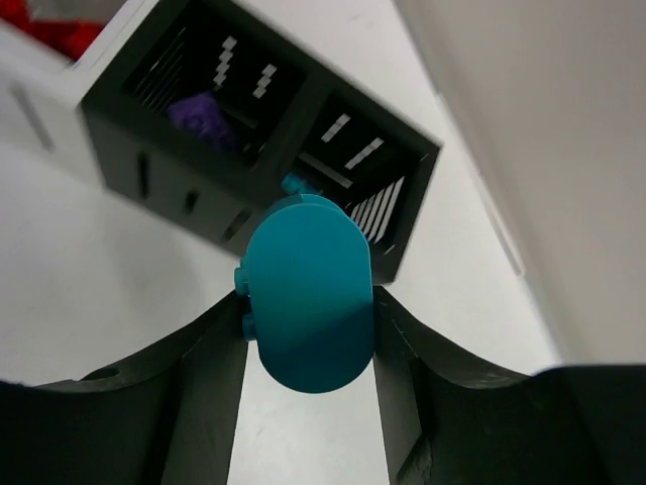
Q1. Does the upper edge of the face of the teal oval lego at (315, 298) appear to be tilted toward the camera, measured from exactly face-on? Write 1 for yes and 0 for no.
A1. 1

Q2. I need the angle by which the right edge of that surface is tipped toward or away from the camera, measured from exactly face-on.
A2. 3° away

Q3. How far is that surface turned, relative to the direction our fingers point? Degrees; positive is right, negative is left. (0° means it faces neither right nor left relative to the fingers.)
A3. 6

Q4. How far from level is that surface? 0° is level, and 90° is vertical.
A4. 27°

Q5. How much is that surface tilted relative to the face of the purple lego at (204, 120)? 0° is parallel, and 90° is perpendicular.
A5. 15°

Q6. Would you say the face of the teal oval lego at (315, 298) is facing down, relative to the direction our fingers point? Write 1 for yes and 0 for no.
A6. 0

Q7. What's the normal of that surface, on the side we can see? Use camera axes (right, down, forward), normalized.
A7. [0.07, 0.13, -0.99]

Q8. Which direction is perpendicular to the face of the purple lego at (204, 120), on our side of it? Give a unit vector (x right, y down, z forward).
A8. [0.28, -0.04, -0.96]

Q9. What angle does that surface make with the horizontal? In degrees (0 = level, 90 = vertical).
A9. 12°

